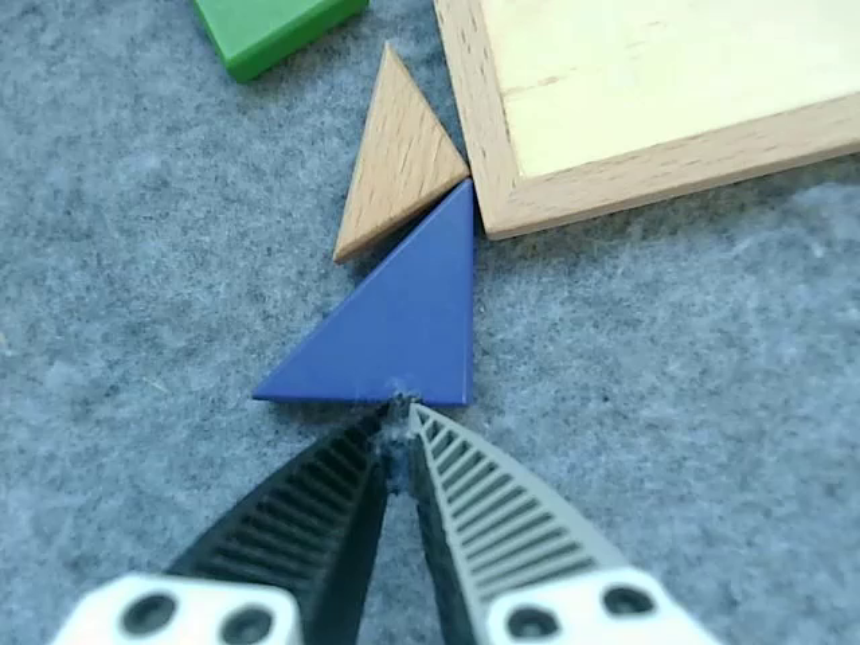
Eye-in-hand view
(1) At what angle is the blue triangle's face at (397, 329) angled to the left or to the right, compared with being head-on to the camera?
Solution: left by 10 degrees
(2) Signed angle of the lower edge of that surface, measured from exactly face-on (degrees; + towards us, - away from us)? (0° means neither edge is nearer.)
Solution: 4
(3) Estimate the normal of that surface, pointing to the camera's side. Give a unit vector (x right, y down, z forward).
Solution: x=-0.12, y=-0.08, z=-0.99
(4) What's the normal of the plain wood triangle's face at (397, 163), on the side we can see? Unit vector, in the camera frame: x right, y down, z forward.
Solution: x=-0.15, y=-0.06, z=-0.99
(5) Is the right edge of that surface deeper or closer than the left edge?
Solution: closer
